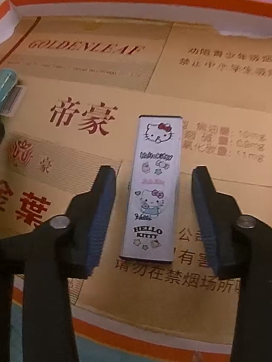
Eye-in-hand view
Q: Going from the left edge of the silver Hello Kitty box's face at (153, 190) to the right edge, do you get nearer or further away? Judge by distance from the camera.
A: Nearer.
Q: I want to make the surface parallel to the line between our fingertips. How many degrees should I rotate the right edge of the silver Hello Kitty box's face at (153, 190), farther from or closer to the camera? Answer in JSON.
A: {"turn": "farther", "degrees": 9}
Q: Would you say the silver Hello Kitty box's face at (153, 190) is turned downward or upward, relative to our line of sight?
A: Up.
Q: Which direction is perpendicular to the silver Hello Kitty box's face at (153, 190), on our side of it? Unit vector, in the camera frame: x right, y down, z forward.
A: [-0.21, -0.29, -0.93]
